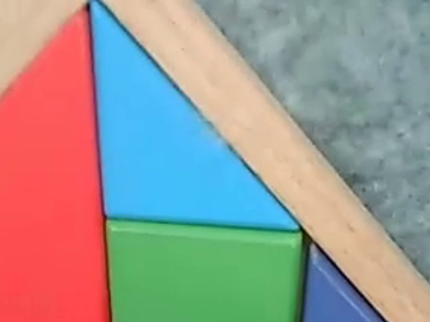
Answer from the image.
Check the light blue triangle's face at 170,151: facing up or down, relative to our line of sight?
down

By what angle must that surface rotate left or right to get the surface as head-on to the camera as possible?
turn it right by 11 deg

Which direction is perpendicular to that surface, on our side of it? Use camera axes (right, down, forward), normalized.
(-0.13, 0.22, -0.97)

